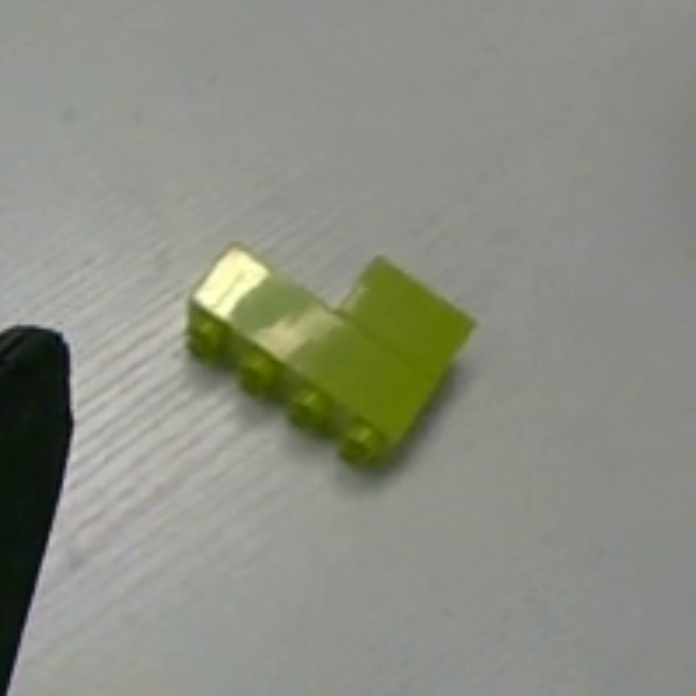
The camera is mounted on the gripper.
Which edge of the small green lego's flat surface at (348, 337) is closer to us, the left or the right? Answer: Left
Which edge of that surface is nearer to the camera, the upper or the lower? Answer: Lower
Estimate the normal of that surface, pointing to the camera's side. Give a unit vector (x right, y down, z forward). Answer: [0.14, -0.27, -0.95]
